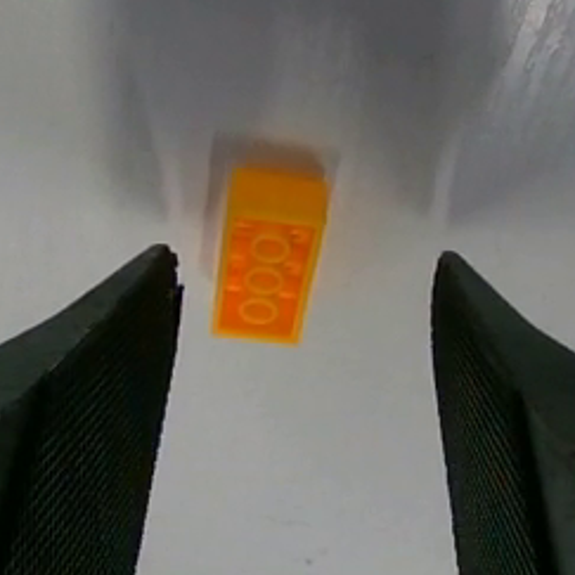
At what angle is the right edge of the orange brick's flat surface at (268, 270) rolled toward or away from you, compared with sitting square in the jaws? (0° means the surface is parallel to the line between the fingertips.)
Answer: toward by 2 degrees
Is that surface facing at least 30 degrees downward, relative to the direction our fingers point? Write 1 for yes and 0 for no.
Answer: 0
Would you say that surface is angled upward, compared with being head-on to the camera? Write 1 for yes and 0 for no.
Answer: 0
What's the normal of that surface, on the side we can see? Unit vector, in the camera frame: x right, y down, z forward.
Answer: [-0.08, 0.69, -0.72]
